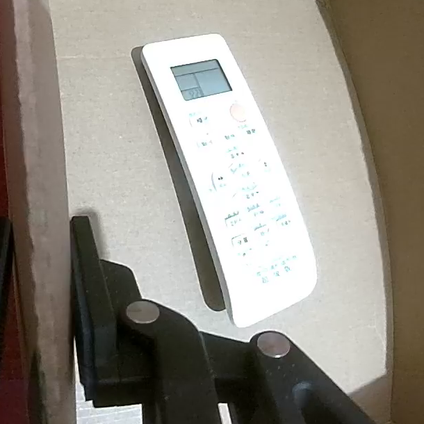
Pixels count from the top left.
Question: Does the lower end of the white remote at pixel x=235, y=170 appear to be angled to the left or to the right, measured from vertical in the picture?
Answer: to the right

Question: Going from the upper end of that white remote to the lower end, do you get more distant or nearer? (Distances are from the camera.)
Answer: nearer

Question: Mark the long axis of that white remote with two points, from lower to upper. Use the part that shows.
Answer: x=279, y=314 and x=177, y=30

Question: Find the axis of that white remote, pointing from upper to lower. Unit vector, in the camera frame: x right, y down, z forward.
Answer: (0.33, 0.94, -0.10)

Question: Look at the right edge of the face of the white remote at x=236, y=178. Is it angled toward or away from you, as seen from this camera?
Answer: away from me

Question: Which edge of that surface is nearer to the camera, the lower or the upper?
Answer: the lower edge

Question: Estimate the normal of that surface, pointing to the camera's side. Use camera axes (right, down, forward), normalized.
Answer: (0.39, -0.23, -0.89)

